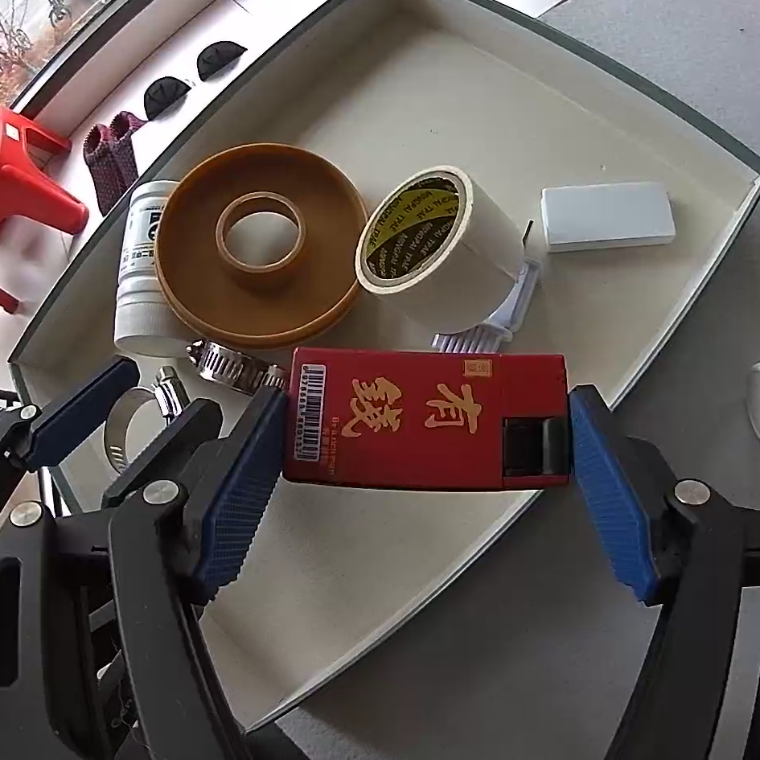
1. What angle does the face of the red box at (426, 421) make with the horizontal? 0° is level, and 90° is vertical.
14 degrees
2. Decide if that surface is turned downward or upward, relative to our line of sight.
up
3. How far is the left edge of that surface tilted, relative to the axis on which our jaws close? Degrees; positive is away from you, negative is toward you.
1
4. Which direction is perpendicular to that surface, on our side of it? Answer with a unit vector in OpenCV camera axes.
[-0.10, -0.28, -0.95]
